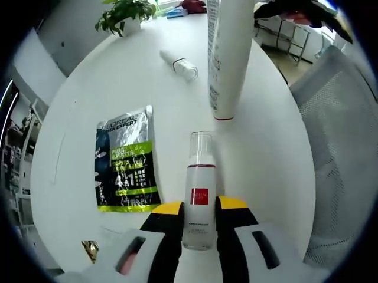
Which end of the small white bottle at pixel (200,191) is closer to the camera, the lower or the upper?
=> The lower end
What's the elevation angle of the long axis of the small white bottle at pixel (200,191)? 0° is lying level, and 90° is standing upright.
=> 12°
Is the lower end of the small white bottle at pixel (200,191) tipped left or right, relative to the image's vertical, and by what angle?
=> Left by 2°
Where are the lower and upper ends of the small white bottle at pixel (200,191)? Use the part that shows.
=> (197,249) and (201,131)
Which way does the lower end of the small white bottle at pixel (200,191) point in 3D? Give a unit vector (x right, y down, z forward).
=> (-0.07, 0.82, -0.56)
